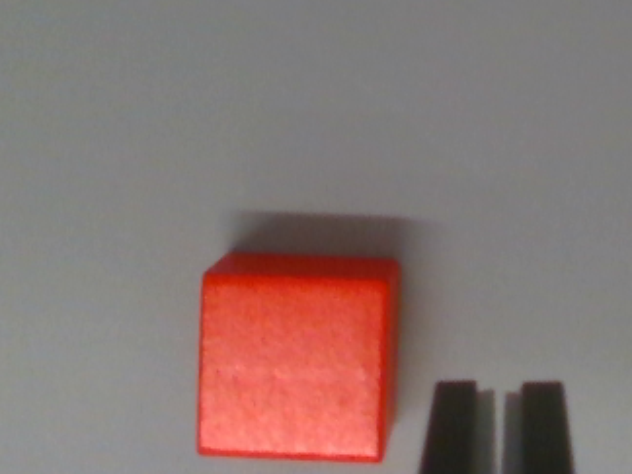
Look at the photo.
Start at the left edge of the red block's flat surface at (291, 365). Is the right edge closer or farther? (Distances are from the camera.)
closer
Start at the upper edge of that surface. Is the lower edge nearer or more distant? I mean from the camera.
more distant
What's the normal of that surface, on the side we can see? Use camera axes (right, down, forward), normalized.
(-0.19, 0.17, -0.97)
